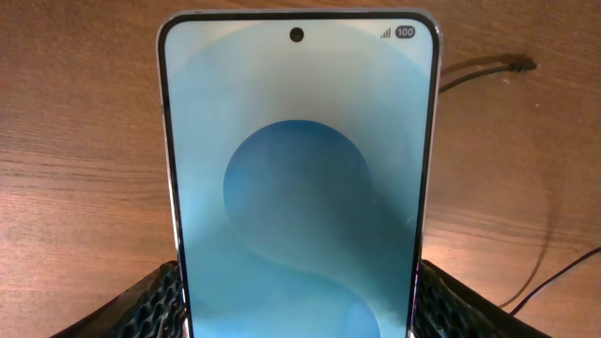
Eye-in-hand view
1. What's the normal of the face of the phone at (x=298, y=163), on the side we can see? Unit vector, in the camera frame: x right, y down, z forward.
[0.02, 0.24, -0.97]
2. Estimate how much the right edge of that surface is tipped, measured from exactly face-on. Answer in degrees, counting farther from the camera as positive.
1
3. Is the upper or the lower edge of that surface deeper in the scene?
Lower.
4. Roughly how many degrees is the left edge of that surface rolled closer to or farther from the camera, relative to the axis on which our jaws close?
Closer by 1 deg.
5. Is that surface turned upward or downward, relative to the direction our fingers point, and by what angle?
Up by 12 deg.
